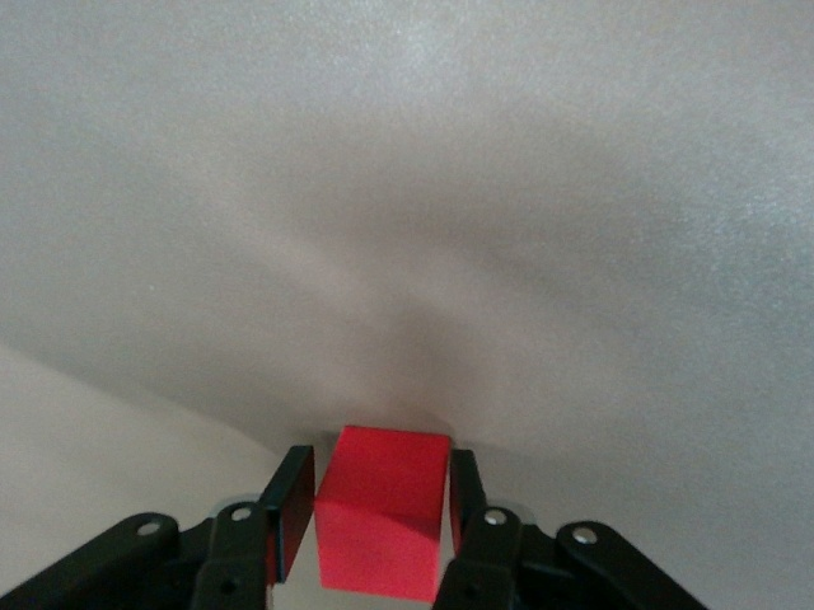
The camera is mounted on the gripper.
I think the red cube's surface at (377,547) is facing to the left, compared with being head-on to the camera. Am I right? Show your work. Normal (right, down, forward): x=-0.14, y=0.34, z=-0.93
Result: Yes
